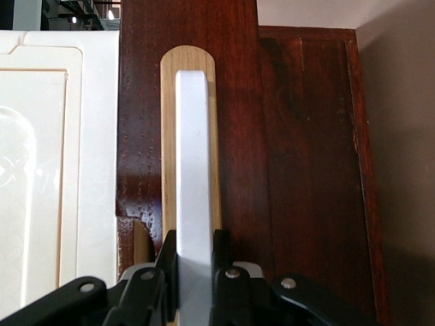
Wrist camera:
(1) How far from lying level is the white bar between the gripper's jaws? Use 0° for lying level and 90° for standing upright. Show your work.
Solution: Ends: upper column 194, row 71; lower column 193, row 325
Axis, lower to upper (right, down, forward): (-0.02, -0.98, 0.20)
Up: (-0.99, 0.04, -0.12)
Result: 3°.
